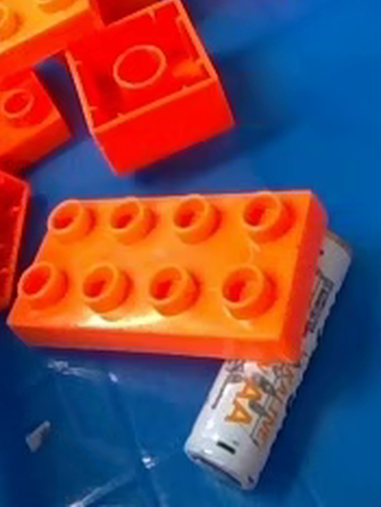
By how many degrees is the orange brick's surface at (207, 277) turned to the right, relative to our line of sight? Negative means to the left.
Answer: -26
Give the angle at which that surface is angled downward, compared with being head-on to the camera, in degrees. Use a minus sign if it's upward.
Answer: -31
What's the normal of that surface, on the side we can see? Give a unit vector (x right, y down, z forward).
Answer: x=-0.40, y=-0.49, z=-0.77
